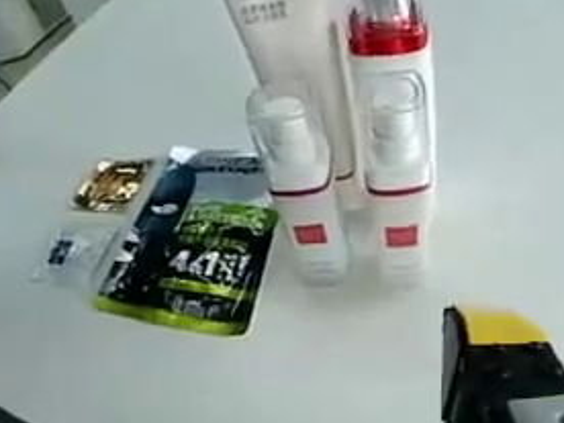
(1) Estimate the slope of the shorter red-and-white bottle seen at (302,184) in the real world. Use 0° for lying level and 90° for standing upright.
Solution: 84°
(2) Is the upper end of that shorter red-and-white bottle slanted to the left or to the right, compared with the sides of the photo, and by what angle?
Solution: To the left by 16°
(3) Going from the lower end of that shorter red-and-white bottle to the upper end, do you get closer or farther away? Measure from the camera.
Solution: Closer
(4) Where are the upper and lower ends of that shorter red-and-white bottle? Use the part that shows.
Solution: (272,83) and (329,284)
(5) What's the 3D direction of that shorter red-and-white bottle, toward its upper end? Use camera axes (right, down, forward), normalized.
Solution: x=-0.24, y=-0.71, z=-0.66
